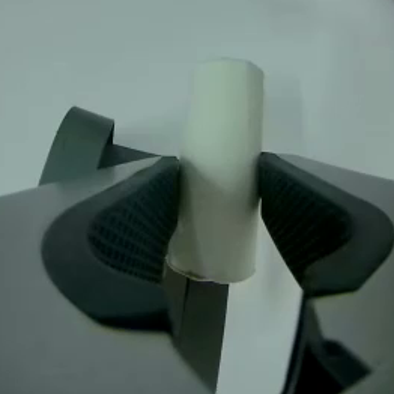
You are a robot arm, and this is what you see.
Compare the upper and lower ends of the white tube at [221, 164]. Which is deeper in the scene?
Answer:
Lower
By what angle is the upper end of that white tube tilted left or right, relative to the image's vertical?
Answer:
Right by 5 degrees
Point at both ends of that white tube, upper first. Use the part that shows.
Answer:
[230, 59] and [209, 283]
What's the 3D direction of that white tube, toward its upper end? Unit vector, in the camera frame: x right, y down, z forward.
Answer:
[0.09, -0.94, -0.33]
